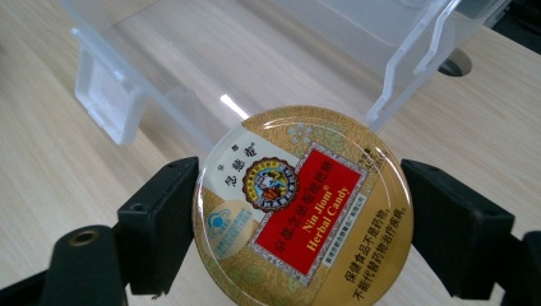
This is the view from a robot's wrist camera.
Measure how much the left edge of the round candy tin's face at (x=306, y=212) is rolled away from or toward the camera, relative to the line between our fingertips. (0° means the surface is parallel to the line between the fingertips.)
0 degrees.
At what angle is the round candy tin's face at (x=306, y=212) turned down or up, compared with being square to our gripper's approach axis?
Up by 30 degrees.
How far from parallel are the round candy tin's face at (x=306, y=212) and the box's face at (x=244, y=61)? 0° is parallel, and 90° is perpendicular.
13 degrees.
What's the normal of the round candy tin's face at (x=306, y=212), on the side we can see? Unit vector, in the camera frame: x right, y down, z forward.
(0.02, -0.21, -0.98)
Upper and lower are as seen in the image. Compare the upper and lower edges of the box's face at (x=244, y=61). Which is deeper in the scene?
The upper edge.
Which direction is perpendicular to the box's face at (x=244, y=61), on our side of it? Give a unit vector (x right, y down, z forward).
(0.02, -0.42, -0.91)
